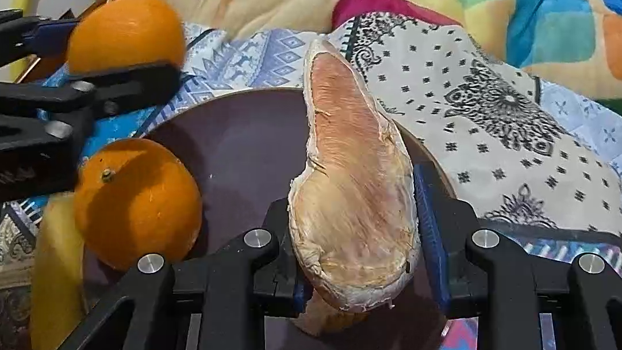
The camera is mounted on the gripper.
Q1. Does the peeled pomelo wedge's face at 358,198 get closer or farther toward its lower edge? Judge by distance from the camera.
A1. Closer

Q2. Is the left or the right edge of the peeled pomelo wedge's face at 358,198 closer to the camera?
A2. Left

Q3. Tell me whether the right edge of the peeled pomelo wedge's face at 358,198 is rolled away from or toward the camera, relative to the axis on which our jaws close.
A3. Away

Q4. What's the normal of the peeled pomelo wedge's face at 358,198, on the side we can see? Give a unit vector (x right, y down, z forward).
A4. (0.37, -0.49, -0.79)

